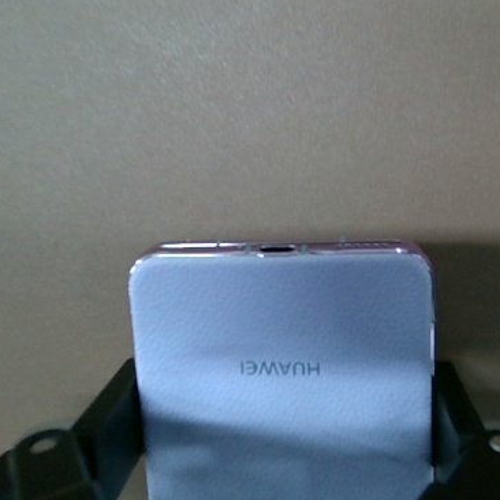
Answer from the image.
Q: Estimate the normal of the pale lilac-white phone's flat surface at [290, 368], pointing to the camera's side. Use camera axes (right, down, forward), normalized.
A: (-0.17, 0.21, -0.96)
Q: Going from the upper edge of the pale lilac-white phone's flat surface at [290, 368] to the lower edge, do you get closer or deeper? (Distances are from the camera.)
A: Deeper
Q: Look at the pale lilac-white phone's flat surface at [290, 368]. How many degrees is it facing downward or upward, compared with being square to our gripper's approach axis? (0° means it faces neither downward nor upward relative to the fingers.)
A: 0 degrees
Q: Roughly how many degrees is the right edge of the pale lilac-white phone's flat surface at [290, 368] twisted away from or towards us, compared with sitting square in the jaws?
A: Towards by 2 degrees
